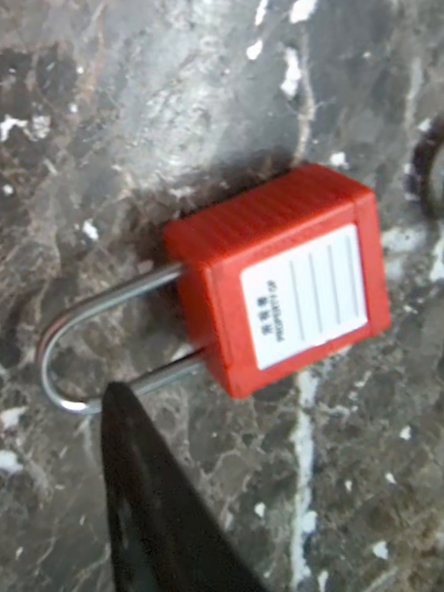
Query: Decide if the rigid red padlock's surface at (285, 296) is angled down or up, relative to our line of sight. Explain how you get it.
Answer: Normal (right, down, forward): x=0.51, y=0.48, z=-0.72
Result: Down.
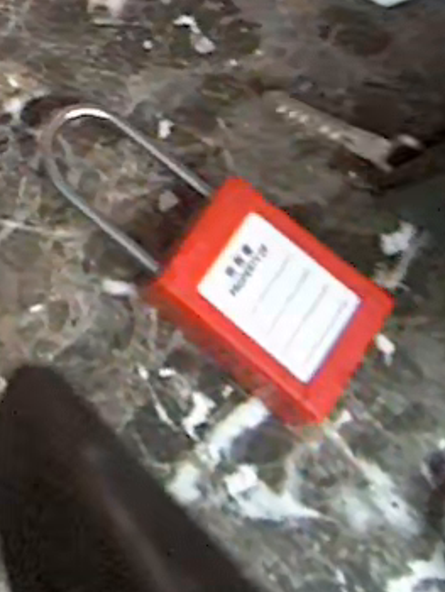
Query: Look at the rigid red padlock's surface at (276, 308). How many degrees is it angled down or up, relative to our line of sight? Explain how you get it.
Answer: Normal (right, down, forward): x=0.32, y=-0.17, z=-0.93
Result: Up by 10°.
